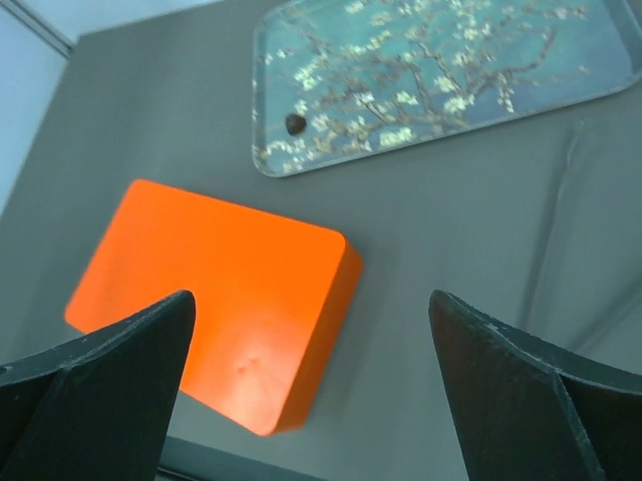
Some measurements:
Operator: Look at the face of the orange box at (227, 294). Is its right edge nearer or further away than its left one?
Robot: nearer
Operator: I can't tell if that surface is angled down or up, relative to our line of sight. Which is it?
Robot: up
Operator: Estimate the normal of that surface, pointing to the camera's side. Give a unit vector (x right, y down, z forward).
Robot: (-0.34, -0.34, -0.88)
